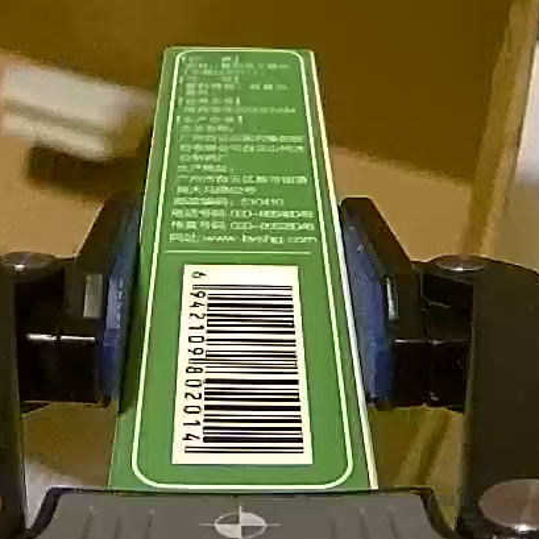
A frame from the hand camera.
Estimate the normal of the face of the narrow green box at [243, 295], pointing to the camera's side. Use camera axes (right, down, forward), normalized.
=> [0.00, -0.73, -0.69]
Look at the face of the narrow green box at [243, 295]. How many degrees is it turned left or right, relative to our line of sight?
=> 1° left
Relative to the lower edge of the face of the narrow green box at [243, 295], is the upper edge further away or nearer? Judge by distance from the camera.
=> Further away
